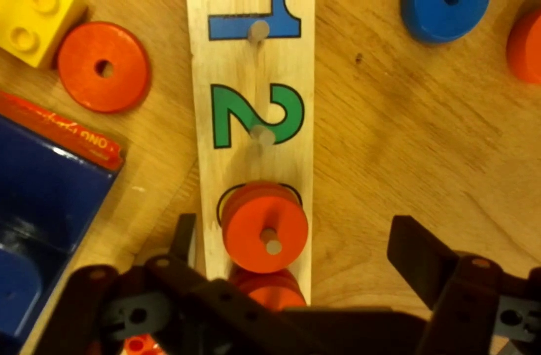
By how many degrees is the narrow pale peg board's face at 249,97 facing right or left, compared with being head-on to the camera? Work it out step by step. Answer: Normal (right, down, forward): x=0.19, y=0.27, z=-0.94
Result: 8 degrees right
